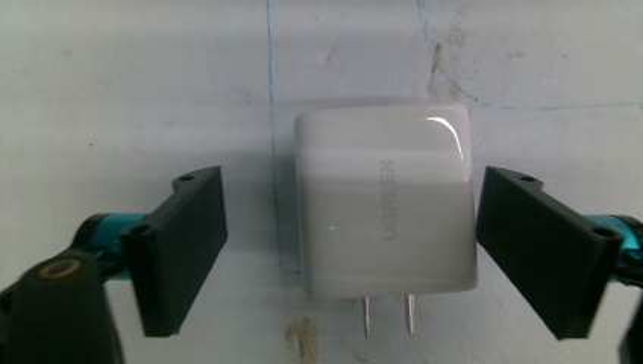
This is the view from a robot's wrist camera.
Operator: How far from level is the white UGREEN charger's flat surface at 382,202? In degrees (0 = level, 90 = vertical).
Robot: 1°
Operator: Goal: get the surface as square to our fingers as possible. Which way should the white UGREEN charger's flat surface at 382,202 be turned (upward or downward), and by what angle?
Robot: Turn it down by 19°
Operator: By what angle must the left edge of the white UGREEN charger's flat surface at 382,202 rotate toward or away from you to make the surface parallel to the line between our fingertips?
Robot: Turn it toward me by 3°
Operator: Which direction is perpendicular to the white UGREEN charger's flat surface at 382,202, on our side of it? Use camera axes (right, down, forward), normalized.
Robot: [-0.05, -0.03, -1.00]
